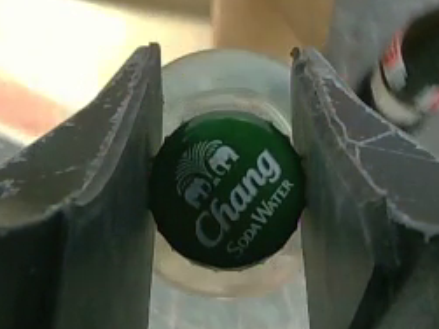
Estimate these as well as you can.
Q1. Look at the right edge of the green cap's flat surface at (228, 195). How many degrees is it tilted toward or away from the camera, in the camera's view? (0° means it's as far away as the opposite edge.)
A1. away from the camera by 1°

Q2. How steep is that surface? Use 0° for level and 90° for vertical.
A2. 15°

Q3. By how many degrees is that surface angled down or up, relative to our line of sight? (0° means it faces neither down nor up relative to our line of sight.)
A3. down by 8°

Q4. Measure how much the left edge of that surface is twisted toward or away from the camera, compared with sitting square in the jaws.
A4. toward the camera by 1°

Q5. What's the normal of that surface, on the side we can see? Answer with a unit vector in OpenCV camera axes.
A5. [0.00, 0.10, -1.00]

